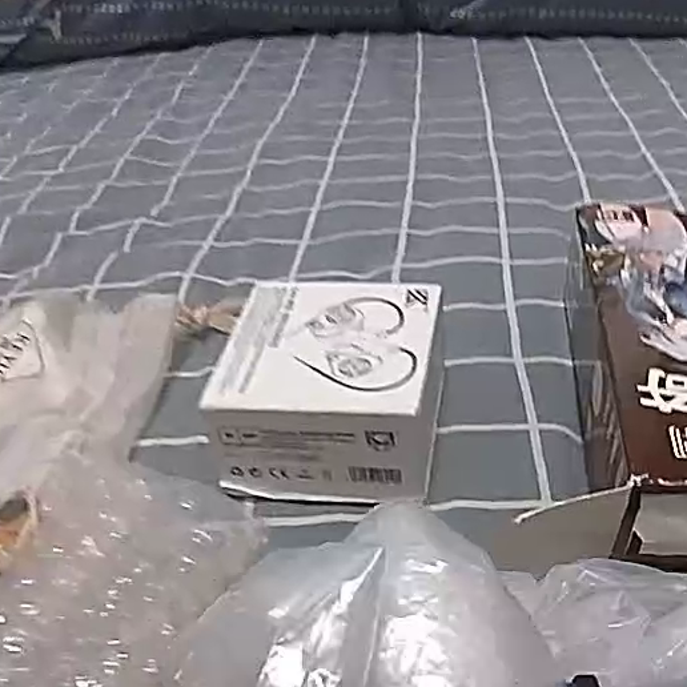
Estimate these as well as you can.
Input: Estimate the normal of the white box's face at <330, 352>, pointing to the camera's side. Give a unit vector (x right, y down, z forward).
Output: x=-0.11, y=-0.79, z=-0.60
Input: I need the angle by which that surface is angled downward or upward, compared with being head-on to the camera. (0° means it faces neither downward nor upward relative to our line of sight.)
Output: 53 degrees up.
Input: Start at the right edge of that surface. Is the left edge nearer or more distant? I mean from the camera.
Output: More distant.
